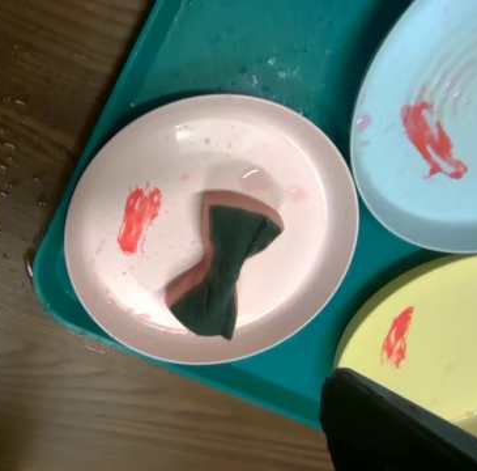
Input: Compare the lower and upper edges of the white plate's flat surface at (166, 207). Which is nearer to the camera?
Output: upper
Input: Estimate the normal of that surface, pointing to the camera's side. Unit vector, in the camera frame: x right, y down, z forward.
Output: (0.26, 0.40, -0.88)
